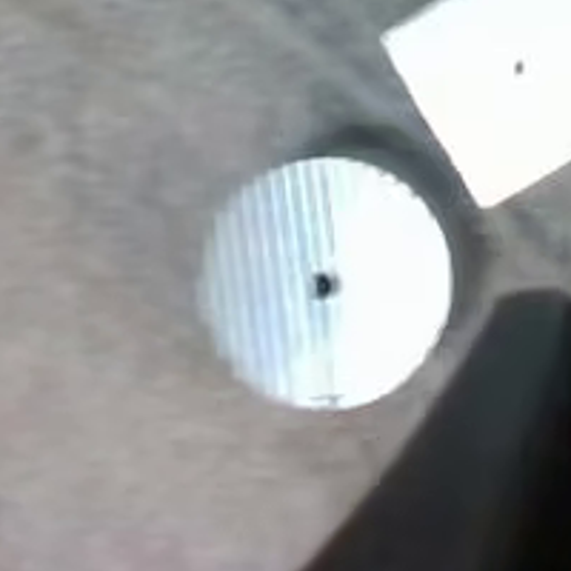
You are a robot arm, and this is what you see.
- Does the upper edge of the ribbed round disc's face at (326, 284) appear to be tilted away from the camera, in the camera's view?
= no
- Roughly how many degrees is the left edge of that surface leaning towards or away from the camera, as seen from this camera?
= away from the camera by 17 deg
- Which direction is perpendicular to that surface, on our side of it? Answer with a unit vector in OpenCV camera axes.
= x=-0.31, y=0.18, z=-0.93
